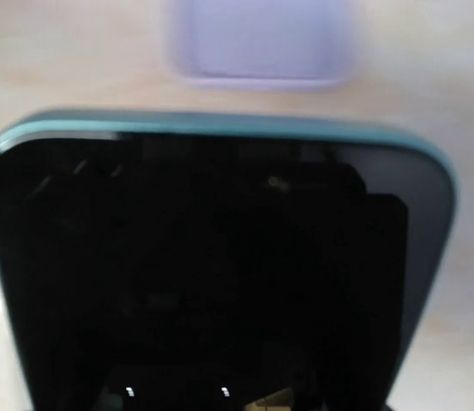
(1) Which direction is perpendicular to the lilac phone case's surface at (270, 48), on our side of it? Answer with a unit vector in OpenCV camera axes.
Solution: x=0.00, y=0.00, z=-1.00
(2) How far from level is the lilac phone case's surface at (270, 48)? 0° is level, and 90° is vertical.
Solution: 1°
